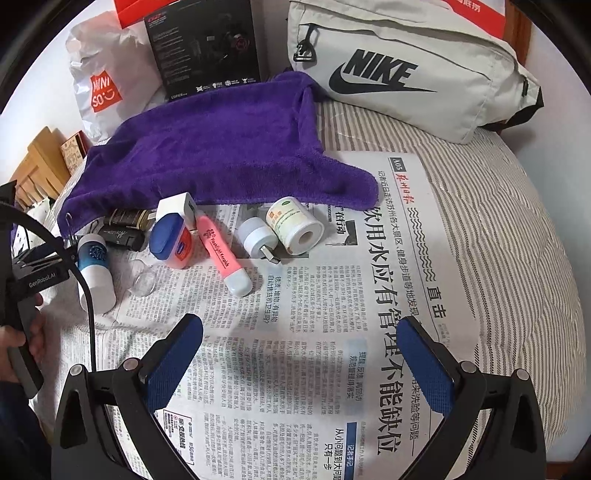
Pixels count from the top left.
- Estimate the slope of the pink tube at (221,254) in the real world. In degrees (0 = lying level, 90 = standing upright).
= 1 deg
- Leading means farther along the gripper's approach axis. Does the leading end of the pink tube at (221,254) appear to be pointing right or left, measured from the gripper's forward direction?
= left
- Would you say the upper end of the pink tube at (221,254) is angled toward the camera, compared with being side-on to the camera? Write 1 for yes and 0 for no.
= 0
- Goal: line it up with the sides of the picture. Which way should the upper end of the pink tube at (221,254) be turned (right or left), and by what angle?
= turn it 30 deg right
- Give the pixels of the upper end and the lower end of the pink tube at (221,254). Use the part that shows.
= (198,212) and (246,295)
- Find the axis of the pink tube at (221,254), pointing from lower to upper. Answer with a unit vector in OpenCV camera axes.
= [-0.58, -0.66, 0.47]
